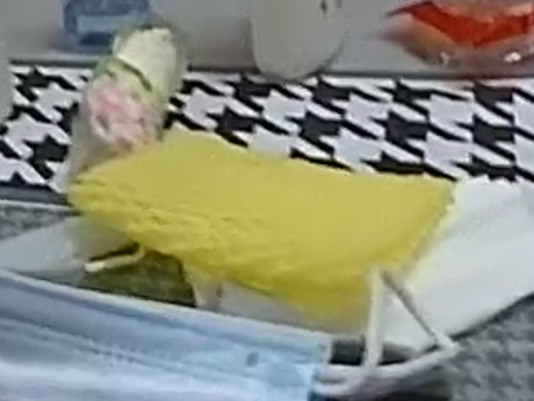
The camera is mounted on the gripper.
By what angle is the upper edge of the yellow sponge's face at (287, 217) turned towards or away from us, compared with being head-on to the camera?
Away by 58 degrees.
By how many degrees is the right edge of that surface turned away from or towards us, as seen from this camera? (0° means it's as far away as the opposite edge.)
Towards by 6 degrees.
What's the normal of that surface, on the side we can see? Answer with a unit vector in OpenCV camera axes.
x=-0.07, y=-0.85, z=-0.52
